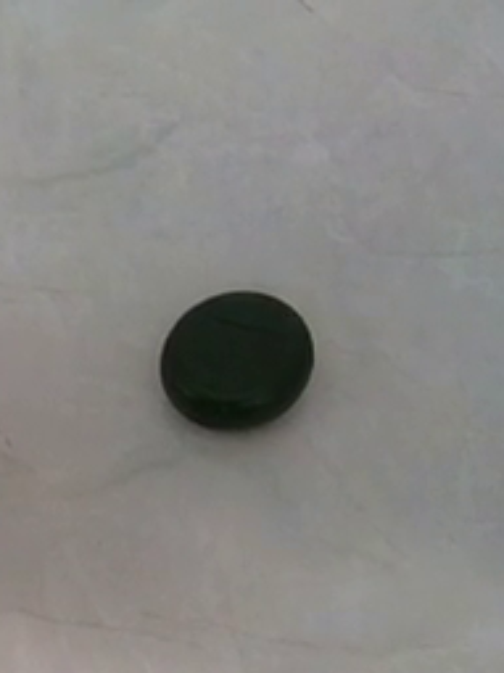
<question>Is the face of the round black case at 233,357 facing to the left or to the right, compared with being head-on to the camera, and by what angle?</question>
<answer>0 degrees</answer>
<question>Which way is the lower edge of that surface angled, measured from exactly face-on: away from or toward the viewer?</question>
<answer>toward the viewer</answer>
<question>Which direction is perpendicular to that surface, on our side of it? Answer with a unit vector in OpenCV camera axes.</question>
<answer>(0.01, -0.50, -0.86)</answer>
